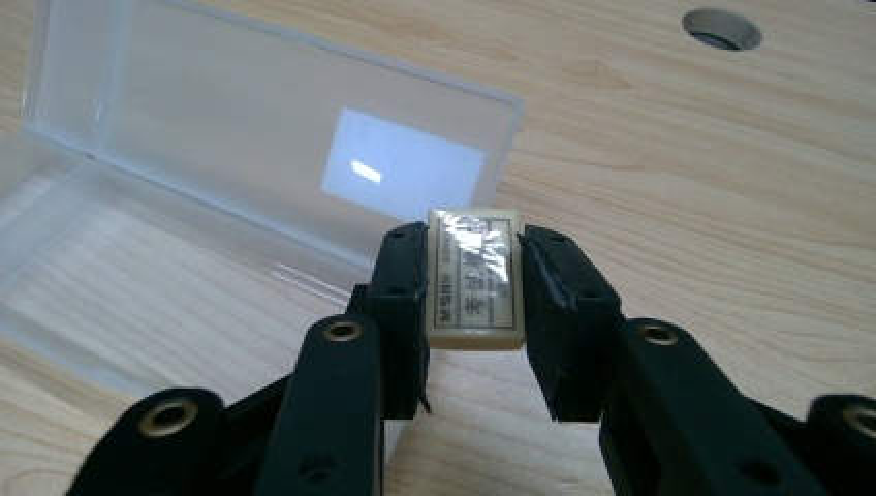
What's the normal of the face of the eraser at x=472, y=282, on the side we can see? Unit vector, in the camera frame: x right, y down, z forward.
[0.04, -0.45, -0.89]
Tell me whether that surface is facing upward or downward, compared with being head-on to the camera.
upward
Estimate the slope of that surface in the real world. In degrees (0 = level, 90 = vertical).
6°
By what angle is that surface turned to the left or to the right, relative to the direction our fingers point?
to the right by 2°
